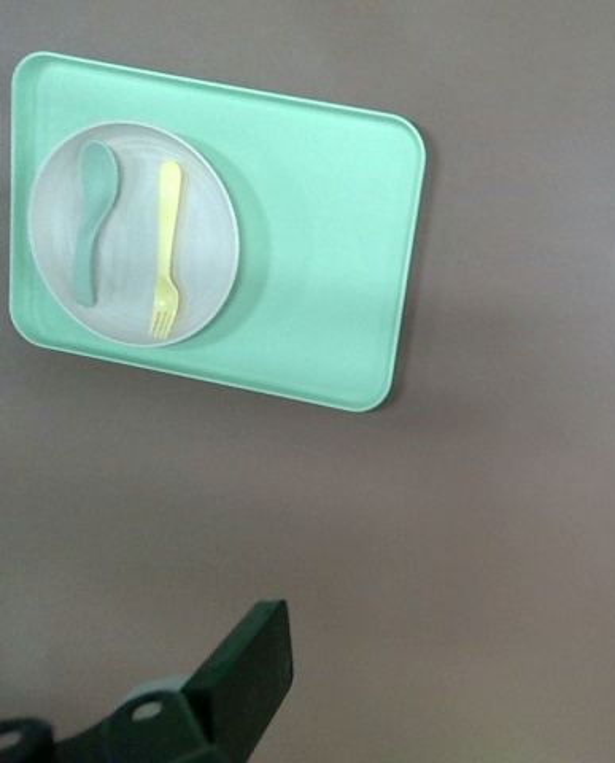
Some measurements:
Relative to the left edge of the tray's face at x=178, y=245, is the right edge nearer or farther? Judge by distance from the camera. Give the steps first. Normal (right, down, forward): [-0.38, 0.17, -0.91]
Result: nearer
